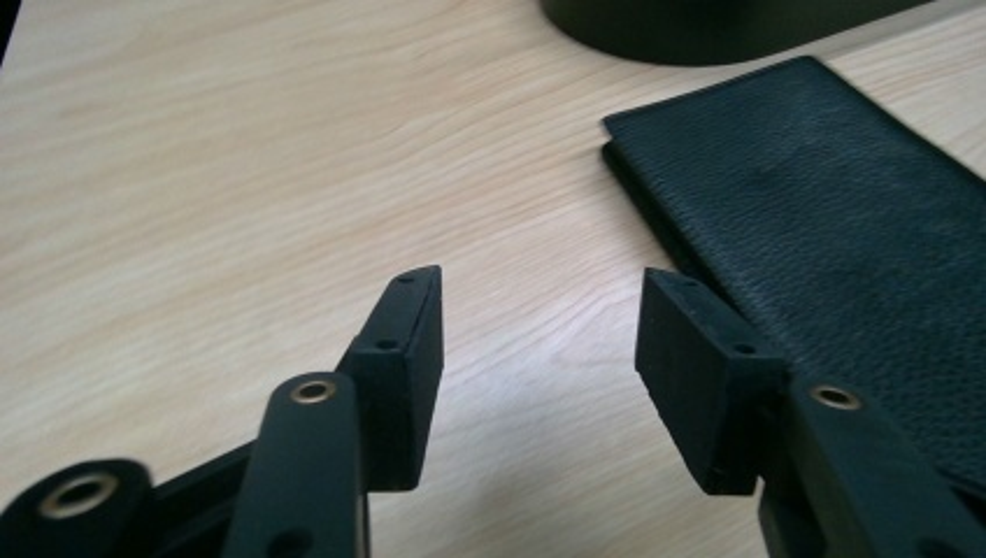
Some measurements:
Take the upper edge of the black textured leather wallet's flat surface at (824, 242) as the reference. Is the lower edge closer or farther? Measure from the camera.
Closer
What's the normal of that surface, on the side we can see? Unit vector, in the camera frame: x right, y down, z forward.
[-0.08, -0.51, -0.86]
